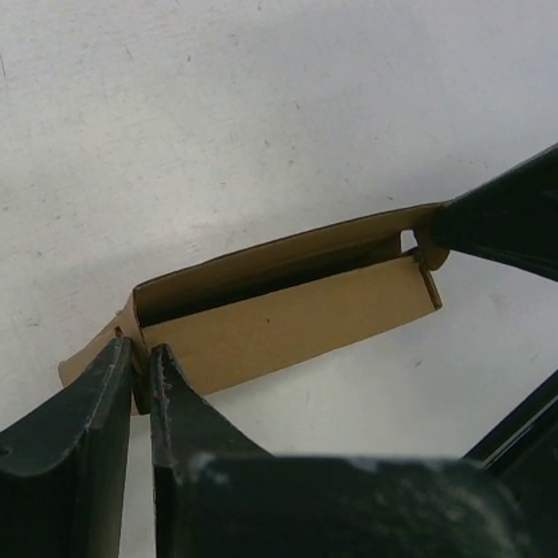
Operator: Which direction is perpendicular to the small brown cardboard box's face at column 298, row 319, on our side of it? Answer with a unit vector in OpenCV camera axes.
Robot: x=0.58, y=-0.12, z=-0.81
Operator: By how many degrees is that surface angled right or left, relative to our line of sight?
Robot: 38 degrees right
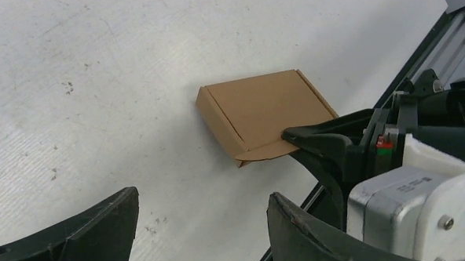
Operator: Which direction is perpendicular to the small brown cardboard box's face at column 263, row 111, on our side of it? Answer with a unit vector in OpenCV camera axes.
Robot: x=0.30, y=-0.63, z=-0.71
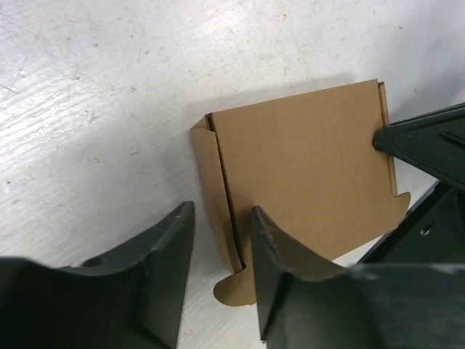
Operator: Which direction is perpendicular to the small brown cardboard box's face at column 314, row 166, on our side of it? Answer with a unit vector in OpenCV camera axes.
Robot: x=0.43, y=0.08, z=-0.90
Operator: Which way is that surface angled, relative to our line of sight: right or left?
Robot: right
